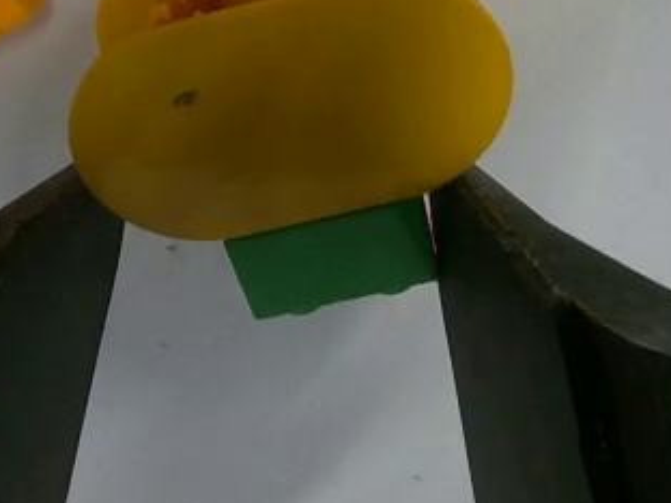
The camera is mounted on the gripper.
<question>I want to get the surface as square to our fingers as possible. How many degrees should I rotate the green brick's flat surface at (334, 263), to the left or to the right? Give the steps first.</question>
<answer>Normal (right, down, forward): [0.12, 0.66, -0.74]
Fingers: [-0.01, -0.89, 0.46]
Result: Turn it to the left by 6 deg.</answer>
